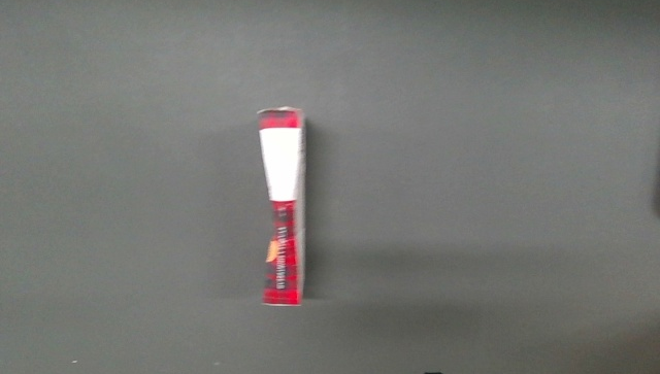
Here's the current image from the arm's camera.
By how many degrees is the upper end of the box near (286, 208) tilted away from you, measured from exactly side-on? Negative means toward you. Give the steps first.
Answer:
Ends: upper (282, 107); lower (289, 305)
Axis, lower to upper (right, down, forward): (-0.01, -1.00, -0.07)
Result: -8
